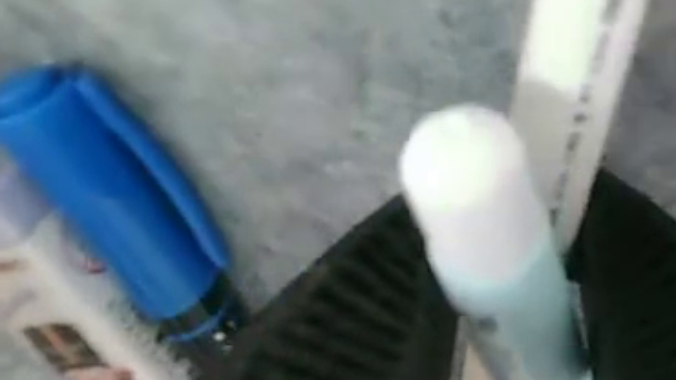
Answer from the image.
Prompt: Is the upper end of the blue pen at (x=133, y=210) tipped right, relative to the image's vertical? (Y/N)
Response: N

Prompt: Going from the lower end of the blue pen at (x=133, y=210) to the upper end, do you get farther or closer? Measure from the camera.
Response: Closer.

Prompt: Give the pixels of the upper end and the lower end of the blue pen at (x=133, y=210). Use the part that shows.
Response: (x=34, y=64) and (x=228, y=349)

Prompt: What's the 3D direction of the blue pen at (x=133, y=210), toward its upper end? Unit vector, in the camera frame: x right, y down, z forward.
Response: [-0.36, -0.73, -0.58]

